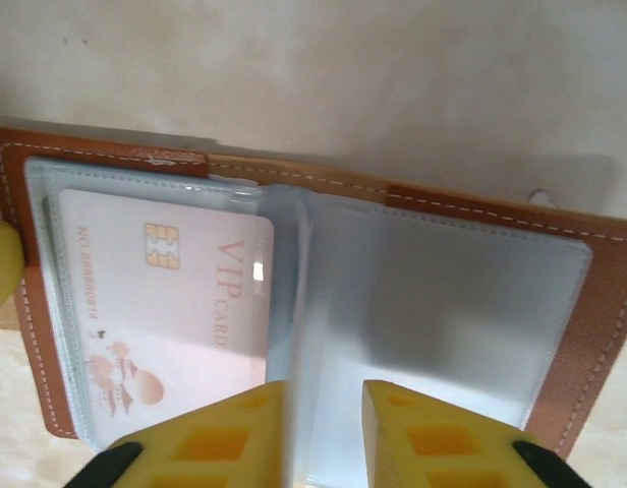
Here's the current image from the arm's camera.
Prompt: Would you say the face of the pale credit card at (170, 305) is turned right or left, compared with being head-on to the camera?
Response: left

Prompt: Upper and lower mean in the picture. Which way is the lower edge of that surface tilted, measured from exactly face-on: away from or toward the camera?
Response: away

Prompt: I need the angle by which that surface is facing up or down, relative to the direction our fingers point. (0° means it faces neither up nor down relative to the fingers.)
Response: up by 4 degrees

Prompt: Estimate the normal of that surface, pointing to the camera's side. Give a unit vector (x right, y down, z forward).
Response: [-0.15, 0.36, -0.92]

